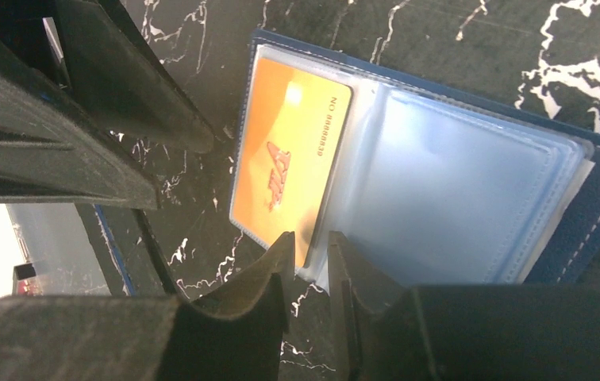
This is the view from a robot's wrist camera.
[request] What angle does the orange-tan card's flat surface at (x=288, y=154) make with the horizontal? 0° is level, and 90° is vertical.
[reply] 1°
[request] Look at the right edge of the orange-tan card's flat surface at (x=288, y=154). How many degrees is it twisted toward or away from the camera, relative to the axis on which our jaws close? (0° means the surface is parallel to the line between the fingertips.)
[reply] 40° toward
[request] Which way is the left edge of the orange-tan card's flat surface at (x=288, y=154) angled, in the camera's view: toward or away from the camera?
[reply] away
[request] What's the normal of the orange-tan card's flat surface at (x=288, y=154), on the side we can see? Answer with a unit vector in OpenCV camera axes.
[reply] x=-0.67, y=0.15, z=-0.73
